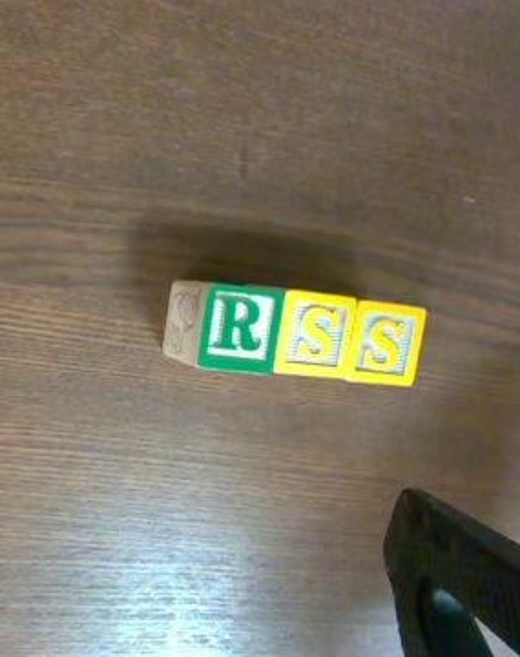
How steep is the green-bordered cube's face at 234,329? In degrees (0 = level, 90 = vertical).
1°.
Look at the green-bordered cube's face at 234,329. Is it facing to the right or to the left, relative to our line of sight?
Right.
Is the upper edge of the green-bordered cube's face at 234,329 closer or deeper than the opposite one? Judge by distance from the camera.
Closer.
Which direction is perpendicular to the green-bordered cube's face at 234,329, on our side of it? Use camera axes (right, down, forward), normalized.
x=0.50, y=0.13, z=-0.86
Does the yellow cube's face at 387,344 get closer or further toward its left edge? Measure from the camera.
Closer.
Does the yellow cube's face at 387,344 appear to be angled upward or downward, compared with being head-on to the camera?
Down.
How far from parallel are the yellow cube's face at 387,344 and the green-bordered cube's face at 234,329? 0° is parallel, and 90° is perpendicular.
1°.
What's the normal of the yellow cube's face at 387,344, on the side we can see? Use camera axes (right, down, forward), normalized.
x=0.52, y=0.13, z=-0.85
